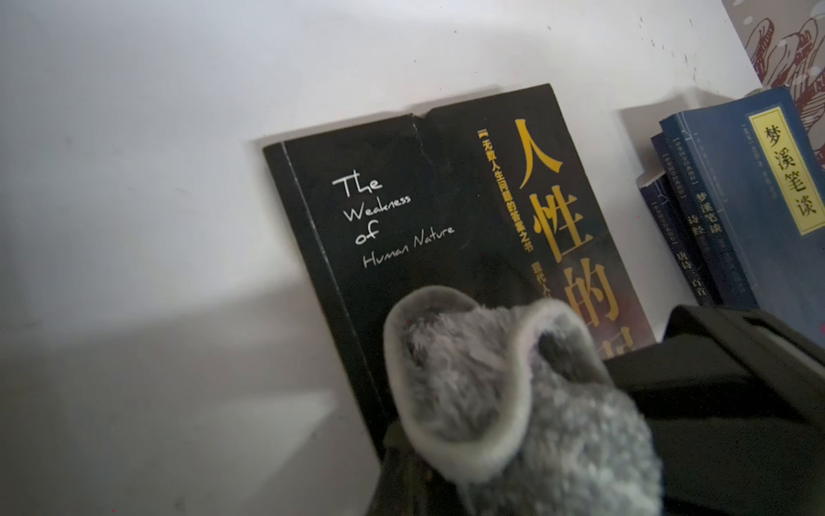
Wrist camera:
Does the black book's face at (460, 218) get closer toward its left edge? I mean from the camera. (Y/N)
Y
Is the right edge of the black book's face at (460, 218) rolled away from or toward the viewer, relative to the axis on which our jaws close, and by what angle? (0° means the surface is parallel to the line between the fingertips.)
away by 21 deg
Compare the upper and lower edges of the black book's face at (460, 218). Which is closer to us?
lower
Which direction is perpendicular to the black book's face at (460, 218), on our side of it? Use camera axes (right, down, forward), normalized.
x=0.36, y=-0.18, z=-0.91
